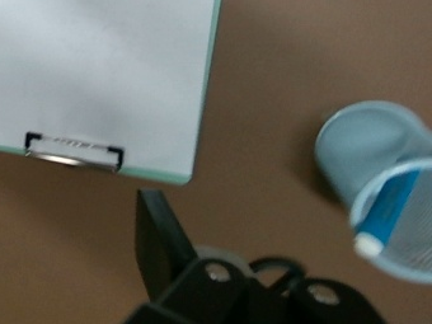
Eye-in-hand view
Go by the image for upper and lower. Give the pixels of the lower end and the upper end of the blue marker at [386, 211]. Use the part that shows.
[360, 255] and [411, 167]
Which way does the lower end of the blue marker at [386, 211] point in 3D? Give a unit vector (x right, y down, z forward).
x=-0.54, y=0.58, z=-0.62
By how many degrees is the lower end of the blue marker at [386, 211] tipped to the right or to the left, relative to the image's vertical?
to the left by 30°
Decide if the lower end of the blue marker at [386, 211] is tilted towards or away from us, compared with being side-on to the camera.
towards us
